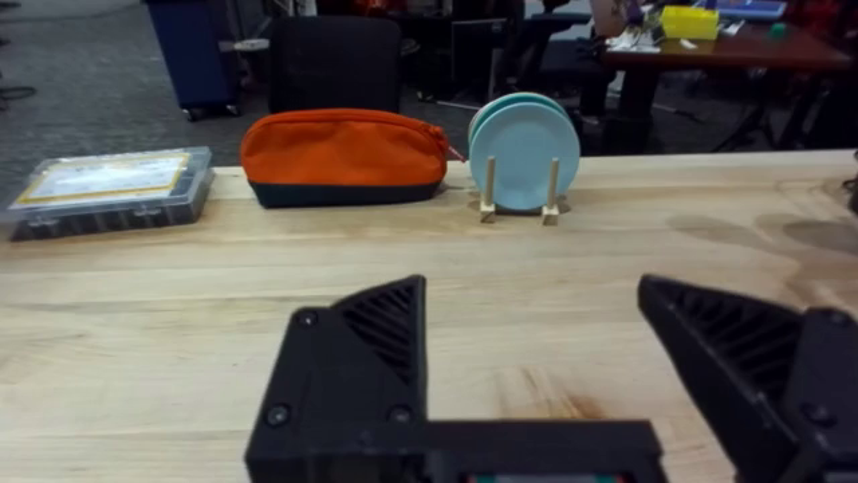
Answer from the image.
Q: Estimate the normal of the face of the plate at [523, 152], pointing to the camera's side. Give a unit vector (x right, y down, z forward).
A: (-0.07, 0.42, -0.90)
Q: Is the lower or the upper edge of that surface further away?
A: Lower
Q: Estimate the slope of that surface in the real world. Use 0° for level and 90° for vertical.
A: 80°
